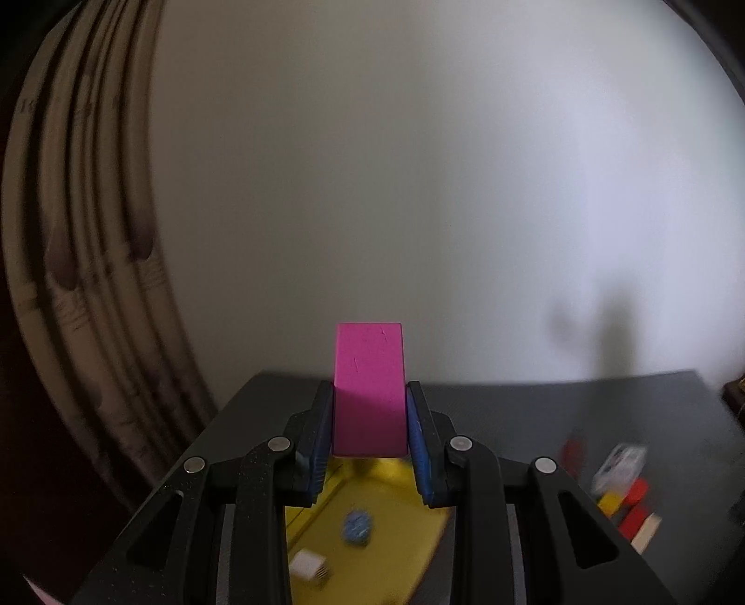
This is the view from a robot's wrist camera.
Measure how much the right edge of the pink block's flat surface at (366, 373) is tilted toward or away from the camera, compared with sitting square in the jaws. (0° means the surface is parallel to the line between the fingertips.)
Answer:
toward the camera by 1°
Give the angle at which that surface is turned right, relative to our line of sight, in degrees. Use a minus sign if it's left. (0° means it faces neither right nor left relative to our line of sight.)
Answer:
-2
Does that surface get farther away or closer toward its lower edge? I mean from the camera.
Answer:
closer
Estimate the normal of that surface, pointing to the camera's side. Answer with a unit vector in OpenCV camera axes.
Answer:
(-0.01, -0.69, -0.72)
